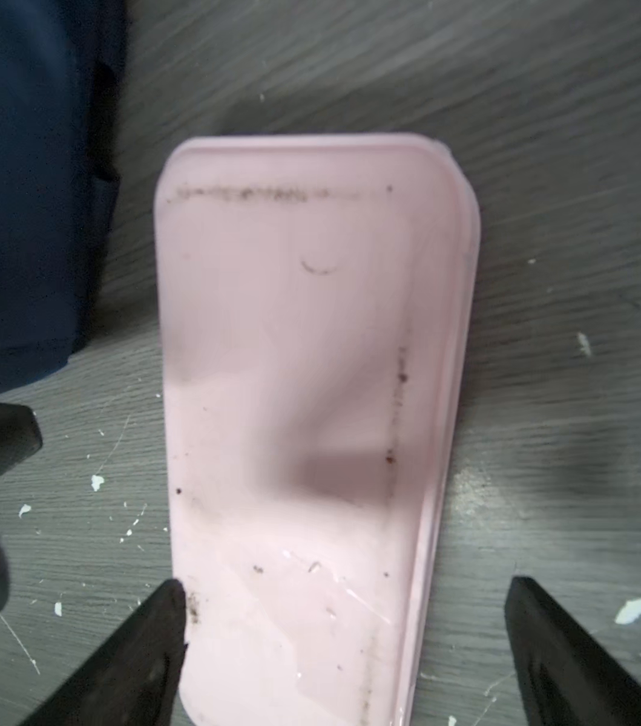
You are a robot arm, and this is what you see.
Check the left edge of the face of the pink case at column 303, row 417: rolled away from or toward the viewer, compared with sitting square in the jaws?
Away from the viewer.
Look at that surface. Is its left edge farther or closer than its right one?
Farther.
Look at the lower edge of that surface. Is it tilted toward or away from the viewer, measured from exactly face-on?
Away from the viewer.
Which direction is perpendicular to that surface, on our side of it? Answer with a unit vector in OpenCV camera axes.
[-0.42, 0.20, -0.89]
